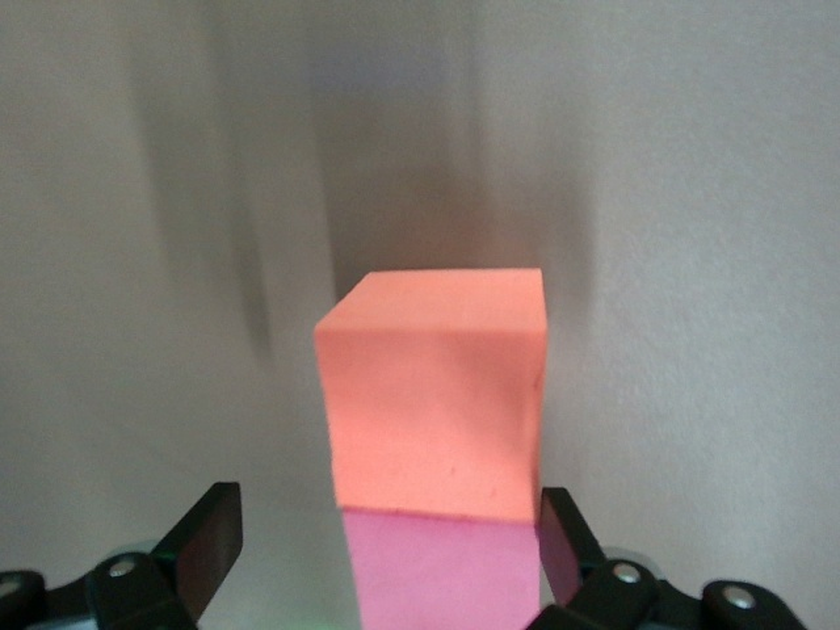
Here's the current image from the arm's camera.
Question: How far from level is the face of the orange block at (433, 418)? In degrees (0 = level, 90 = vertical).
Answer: 1 degree.

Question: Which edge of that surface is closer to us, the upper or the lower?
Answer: Upper.

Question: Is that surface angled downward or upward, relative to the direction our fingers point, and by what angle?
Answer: Down by 15 degrees.

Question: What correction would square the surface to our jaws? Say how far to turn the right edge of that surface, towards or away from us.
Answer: Turn it away from us by 13 degrees.

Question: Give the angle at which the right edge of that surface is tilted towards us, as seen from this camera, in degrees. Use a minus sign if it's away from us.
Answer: 13

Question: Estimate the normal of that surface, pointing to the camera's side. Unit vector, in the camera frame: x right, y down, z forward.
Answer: [-0.22, 0.33, -0.92]

